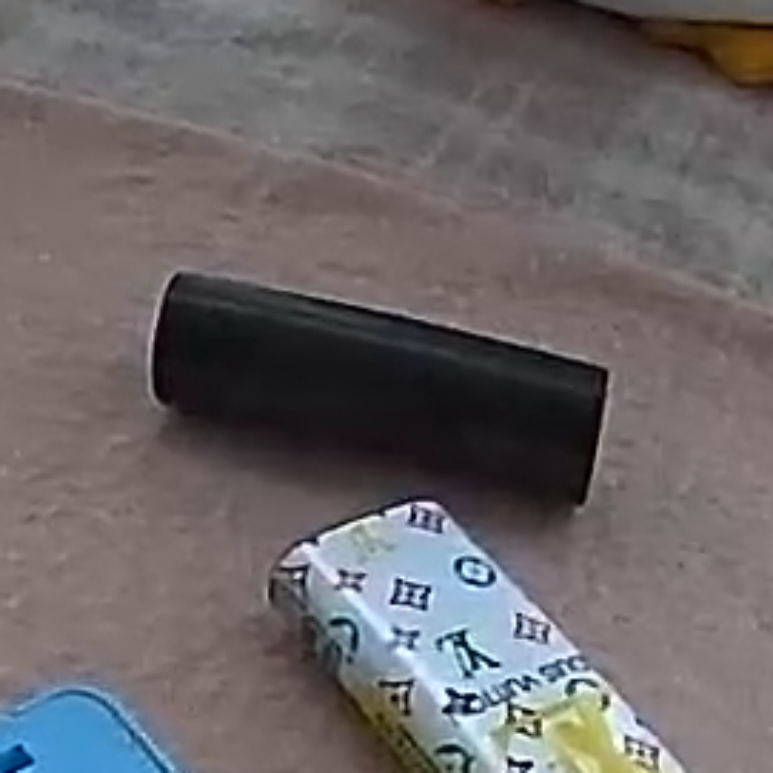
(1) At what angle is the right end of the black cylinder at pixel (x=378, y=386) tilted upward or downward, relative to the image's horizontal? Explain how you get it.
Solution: Ends: right (x=600, y=446); left (x=153, y=335)
Result: 14° down
